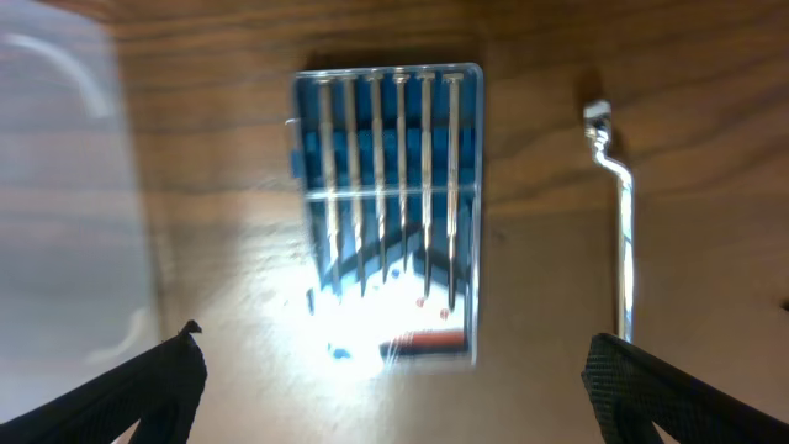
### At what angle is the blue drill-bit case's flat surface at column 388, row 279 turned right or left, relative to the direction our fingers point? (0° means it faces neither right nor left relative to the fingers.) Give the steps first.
Normal (right, down, forward): (0.02, 0.39, -0.92)
Fingers: (0.00, -0.42, 0.91)
Result: 1° right

